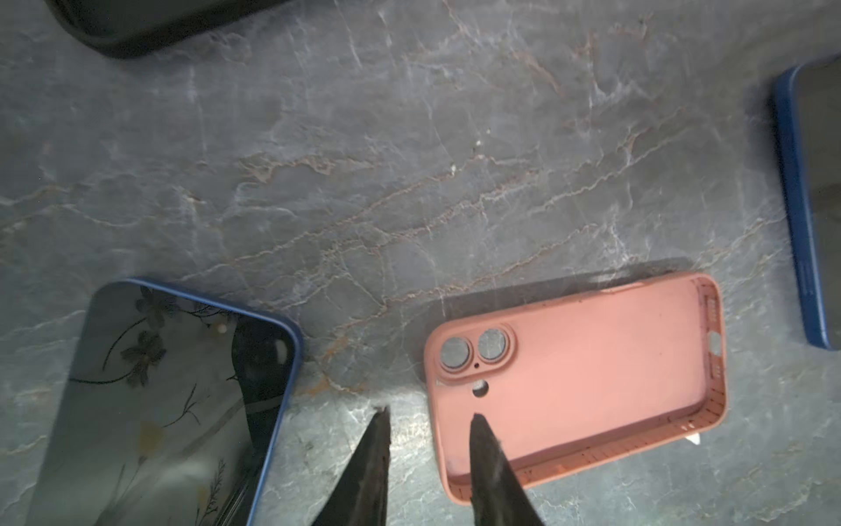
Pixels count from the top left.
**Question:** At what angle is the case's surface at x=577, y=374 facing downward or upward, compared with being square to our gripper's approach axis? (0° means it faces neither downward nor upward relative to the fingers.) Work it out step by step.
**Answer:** Normal (right, down, forward): [0.14, 0.04, -0.99]
Fingers: [0.02, -0.46, 0.89]
Result: up by 25°

